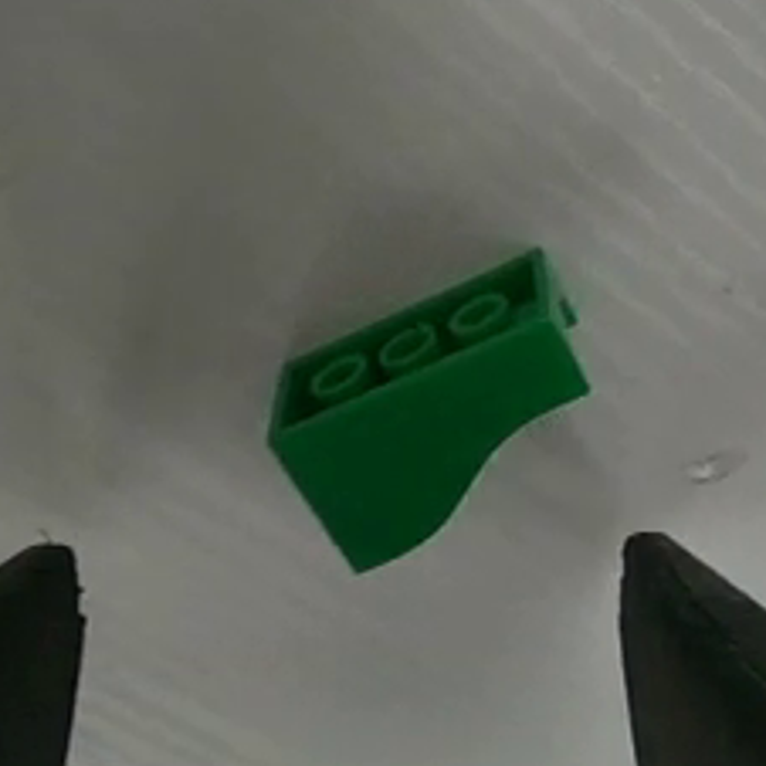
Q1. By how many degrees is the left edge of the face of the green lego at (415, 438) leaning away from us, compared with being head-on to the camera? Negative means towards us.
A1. 0

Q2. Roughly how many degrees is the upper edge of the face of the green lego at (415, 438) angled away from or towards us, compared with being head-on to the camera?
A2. towards by 32 degrees

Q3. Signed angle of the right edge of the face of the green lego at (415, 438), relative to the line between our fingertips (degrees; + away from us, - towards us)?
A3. -1

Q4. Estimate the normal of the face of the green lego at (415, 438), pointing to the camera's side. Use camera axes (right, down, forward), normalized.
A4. (-0.02, 0.49, -0.87)

